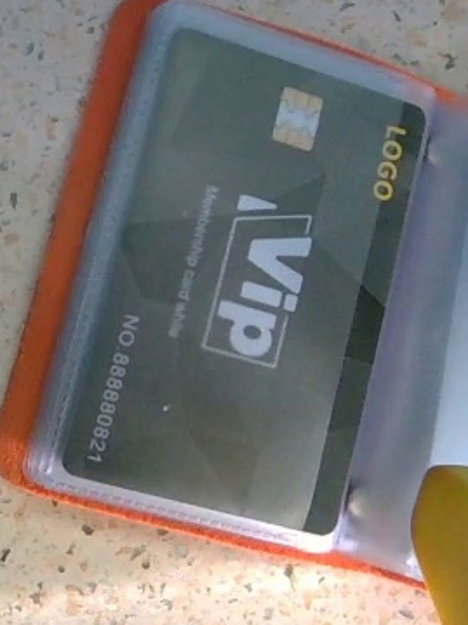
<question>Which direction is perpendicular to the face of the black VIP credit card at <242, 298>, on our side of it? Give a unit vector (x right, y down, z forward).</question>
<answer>[0.33, 0.00, -0.94]</answer>
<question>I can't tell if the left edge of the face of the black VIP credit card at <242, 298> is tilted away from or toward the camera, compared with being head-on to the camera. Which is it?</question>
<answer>Toward the camera</answer>
